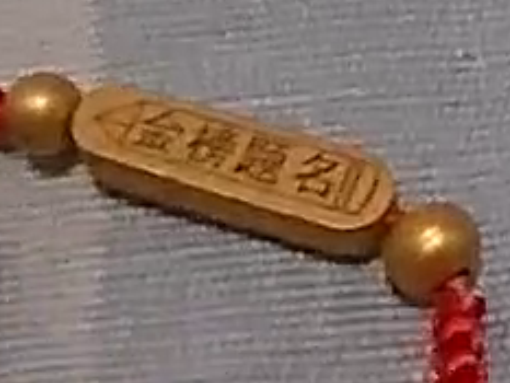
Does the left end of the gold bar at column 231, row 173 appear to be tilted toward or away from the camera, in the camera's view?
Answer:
Away.
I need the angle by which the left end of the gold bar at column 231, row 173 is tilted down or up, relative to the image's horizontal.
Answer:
Up by 16°.
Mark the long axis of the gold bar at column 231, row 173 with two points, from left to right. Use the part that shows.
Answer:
column 72, row 127 and column 391, row 216
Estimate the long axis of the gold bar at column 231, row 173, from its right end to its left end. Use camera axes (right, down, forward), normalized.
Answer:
x=-0.94, y=-0.26, z=0.23
